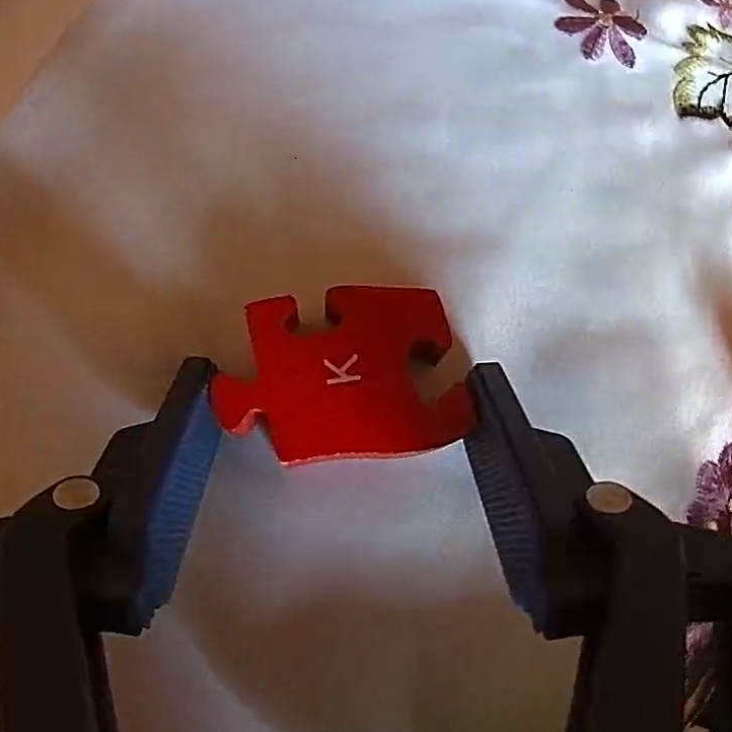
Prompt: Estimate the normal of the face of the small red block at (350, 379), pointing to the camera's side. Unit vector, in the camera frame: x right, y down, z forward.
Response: x=0.07, y=-0.28, z=-0.96

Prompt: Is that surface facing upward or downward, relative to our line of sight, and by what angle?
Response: 15 degrees up.

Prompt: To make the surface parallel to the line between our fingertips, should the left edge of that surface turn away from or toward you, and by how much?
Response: Turn it 2 degrees away from me.

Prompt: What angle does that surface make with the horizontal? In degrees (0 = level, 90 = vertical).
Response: 5 degrees.

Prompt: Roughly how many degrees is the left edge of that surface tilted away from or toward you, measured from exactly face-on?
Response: 3 degrees toward.

